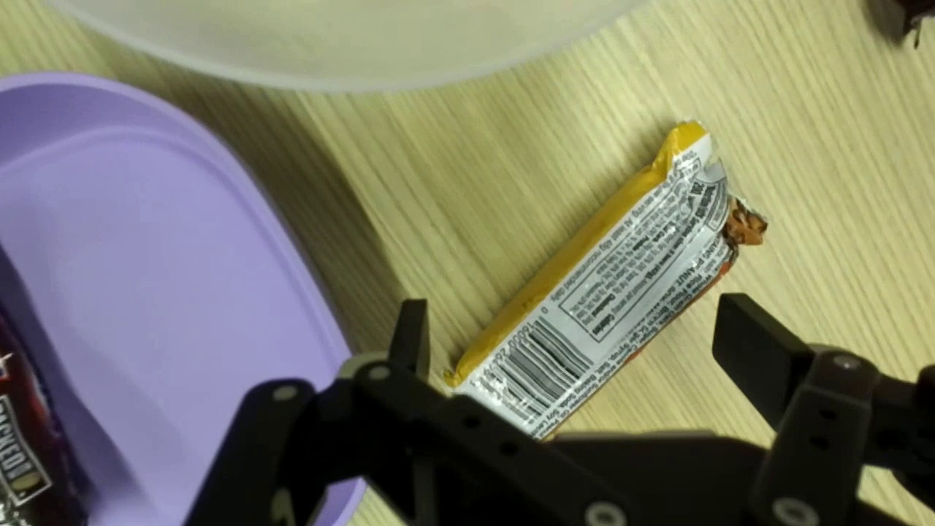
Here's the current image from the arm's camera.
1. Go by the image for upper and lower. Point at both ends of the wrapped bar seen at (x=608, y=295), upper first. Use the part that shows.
(x=742, y=155) and (x=484, y=424)
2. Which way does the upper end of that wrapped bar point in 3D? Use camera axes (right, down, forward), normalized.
x=0.67, y=-0.73, z=-0.14
